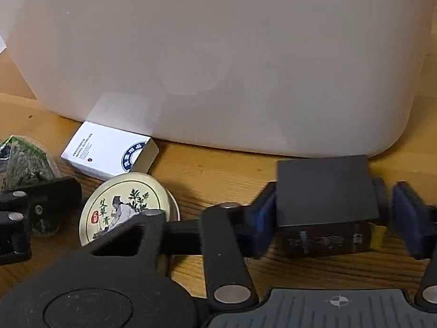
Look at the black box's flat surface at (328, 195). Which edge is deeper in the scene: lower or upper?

upper

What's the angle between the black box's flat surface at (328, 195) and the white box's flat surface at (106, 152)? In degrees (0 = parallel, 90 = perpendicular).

0°

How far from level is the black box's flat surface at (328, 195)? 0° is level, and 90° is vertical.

1°

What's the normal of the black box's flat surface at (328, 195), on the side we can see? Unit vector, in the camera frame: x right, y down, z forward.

x=-0.26, y=-0.60, z=-0.76

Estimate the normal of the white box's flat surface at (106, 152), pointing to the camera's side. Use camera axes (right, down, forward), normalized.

x=-0.25, y=-0.59, z=-0.76

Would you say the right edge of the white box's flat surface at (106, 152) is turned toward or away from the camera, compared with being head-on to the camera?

toward

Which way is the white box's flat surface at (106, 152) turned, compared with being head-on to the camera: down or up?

up

